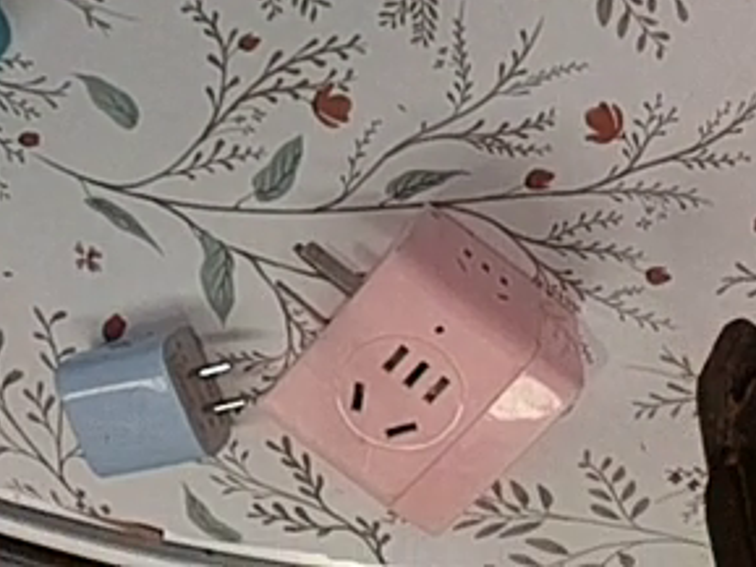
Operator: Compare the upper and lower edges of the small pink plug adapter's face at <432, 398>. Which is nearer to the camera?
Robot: Upper.
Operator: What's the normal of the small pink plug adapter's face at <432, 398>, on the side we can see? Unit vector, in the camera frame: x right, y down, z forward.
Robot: x=-0.17, y=0.26, z=-0.95
